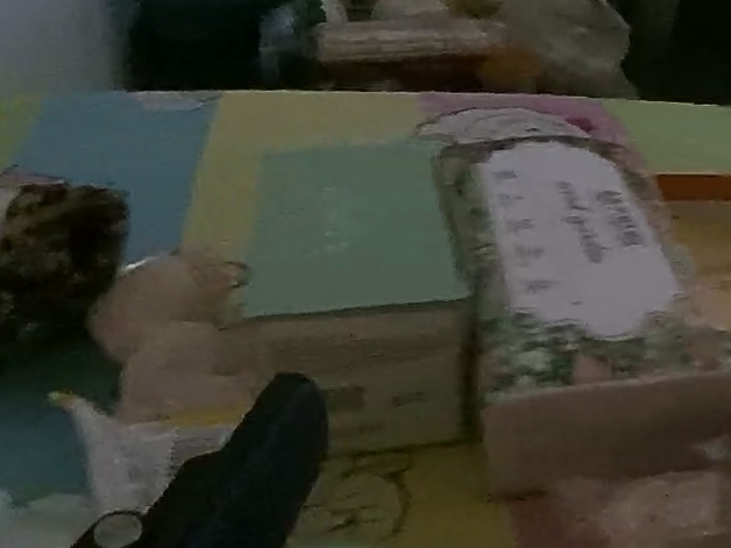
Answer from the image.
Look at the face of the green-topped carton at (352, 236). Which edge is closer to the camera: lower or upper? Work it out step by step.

Normal (right, down, forward): x=-0.06, y=-0.76, z=-0.64
Result: the lower edge

